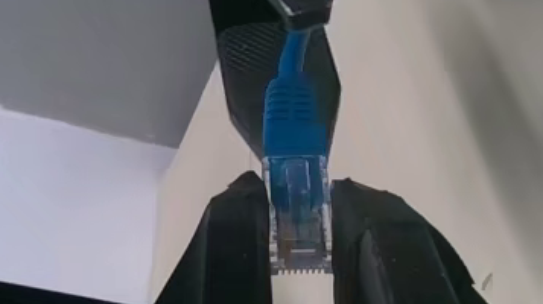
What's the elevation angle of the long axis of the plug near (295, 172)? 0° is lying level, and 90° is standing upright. 9 degrees
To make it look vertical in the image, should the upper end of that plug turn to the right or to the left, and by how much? turn it to the right by 5 degrees
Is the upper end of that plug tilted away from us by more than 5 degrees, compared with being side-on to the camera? yes
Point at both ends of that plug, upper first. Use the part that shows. (287, 72) and (304, 274)
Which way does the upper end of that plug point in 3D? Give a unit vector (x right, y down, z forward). (-0.07, -0.92, 0.38)
